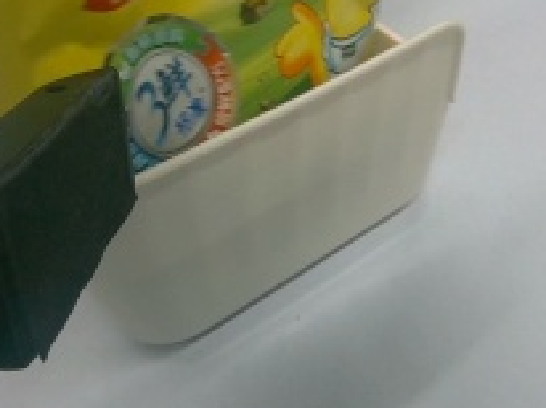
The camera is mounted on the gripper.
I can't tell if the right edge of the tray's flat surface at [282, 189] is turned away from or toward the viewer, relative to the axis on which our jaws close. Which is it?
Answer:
Away from the viewer
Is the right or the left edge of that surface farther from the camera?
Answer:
The right edge
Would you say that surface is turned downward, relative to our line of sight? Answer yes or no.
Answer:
Yes
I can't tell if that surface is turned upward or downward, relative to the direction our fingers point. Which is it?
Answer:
Downward
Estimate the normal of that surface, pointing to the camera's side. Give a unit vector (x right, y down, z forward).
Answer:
x=0.52, y=0.62, z=-0.58
